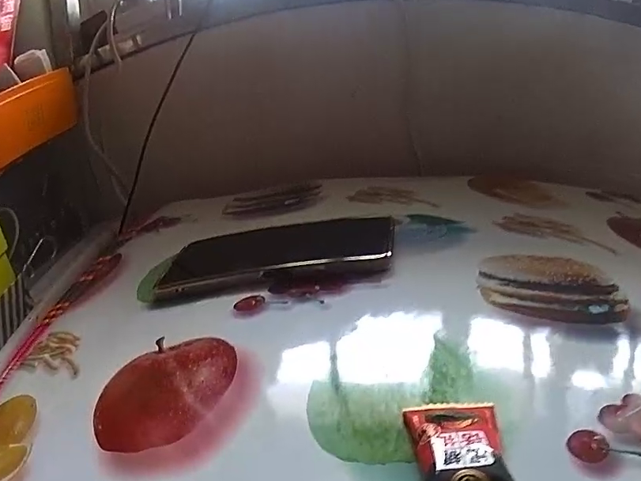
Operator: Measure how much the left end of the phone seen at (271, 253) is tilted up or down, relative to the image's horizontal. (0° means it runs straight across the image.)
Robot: Down by 10 degrees
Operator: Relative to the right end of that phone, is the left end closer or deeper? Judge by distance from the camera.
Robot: Deeper
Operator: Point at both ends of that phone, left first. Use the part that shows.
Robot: (151, 280) and (394, 238)
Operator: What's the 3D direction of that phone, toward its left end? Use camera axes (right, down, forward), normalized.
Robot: (-0.99, 0.11, 0.13)
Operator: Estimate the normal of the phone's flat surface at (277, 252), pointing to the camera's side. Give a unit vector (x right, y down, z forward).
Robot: (-0.15, -0.90, -0.42)
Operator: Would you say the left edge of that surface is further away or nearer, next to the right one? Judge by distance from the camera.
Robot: Further away
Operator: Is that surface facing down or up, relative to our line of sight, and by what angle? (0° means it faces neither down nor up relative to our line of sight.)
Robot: Up by 65 degrees
